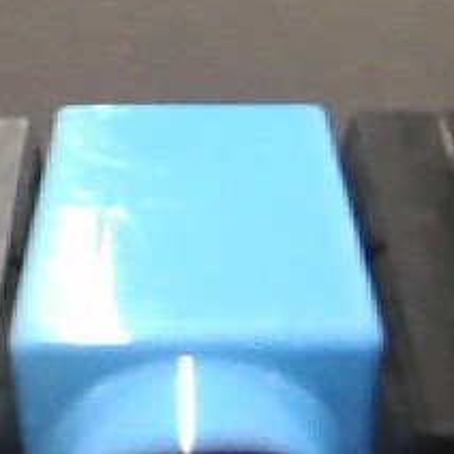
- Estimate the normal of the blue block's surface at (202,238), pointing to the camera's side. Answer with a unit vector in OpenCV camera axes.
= x=0.02, y=-0.78, z=-0.62
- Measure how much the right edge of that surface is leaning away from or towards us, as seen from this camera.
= 1 degree away from us
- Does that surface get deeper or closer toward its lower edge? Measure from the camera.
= closer
